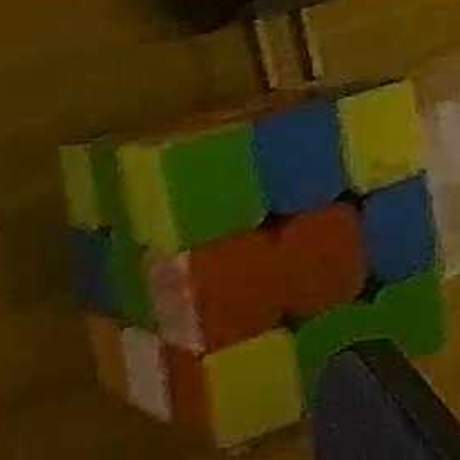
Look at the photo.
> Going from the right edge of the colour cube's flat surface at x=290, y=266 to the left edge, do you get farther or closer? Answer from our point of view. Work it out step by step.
Normal (right, down, forward): x=0.48, y=0.07, z=-0.87
Result: closer
